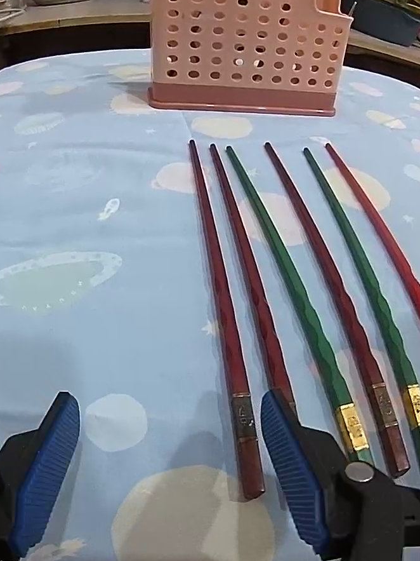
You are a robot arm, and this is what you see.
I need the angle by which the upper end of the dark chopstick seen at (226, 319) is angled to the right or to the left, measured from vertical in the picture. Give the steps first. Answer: Ends: upper (190, 140); lower (253, 499)
Result: left by 10 degrees
